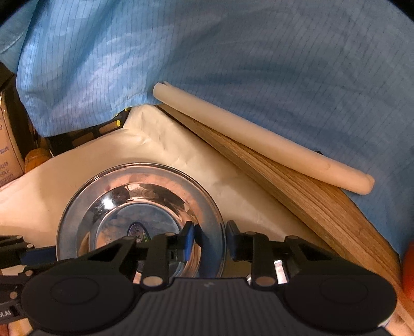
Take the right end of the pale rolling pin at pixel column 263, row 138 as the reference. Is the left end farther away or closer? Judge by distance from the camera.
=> Farther away.
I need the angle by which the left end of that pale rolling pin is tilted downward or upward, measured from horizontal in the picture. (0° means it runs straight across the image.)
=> 26 deg up.
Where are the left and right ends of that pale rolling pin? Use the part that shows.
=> column 151, row 93 and column 367, row 198
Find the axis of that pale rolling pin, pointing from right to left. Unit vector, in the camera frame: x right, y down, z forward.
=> (-0.82, -0.45, 0.35)
